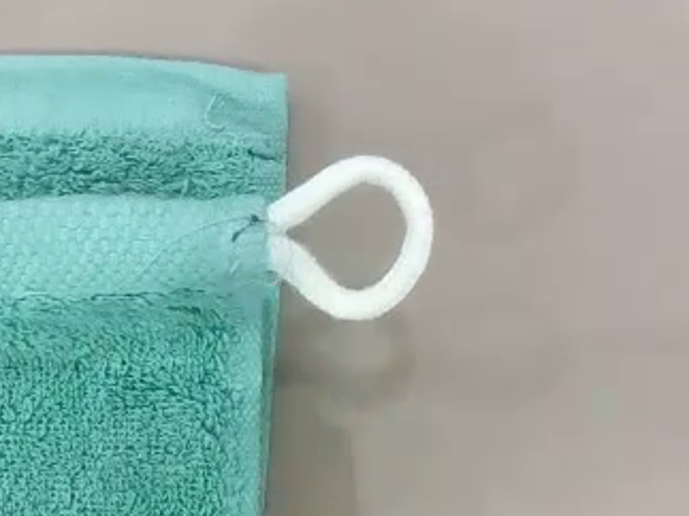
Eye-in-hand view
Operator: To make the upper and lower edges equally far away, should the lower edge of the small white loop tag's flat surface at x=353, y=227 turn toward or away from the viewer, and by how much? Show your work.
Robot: Normal (right, down, forward): (0.21, 0.06, -0.98)
Result: Turn it toward the viewer by 1°
